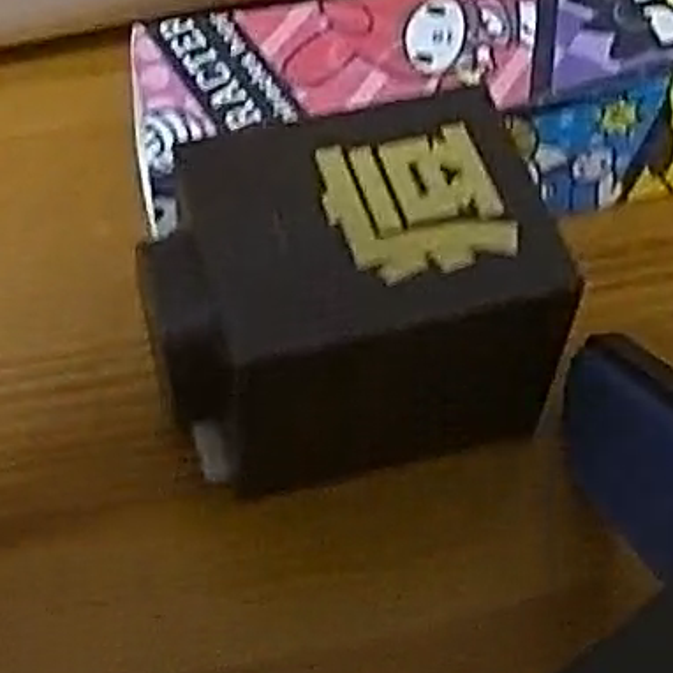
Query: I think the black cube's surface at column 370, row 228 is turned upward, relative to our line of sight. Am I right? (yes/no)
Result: Yes
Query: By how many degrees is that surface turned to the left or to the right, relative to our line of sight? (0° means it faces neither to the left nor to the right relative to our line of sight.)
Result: 4 degrees right
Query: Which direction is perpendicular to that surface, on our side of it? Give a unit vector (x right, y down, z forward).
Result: (0.05, -0.51, -0.86)
